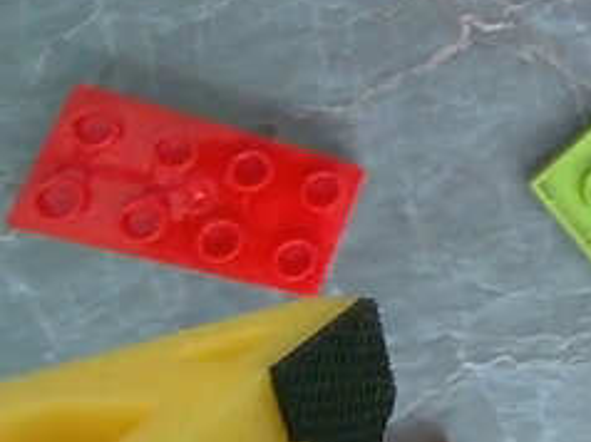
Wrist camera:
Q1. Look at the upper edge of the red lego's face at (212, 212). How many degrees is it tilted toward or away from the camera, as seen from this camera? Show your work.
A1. Normal (right, down, forward): [0.02, 0.09, -1.00]
Result: Toward the camera by 5°.

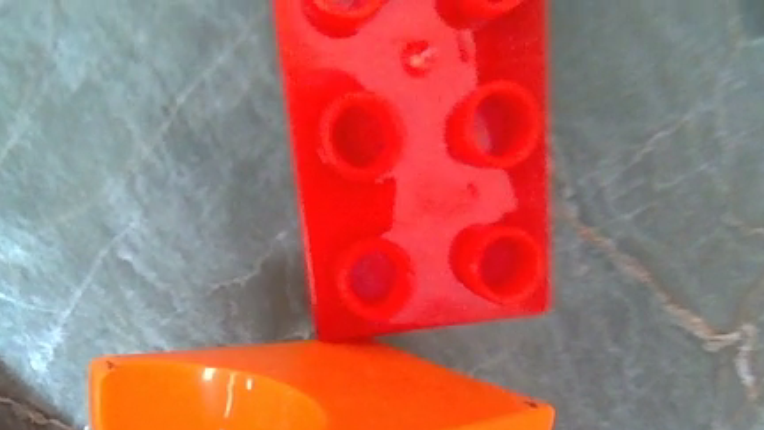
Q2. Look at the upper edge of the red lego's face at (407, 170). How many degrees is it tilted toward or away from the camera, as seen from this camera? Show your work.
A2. Normal (right, down, forward): [0.14, 0.07, -0.99]
Result: Toward the camera by 1°.

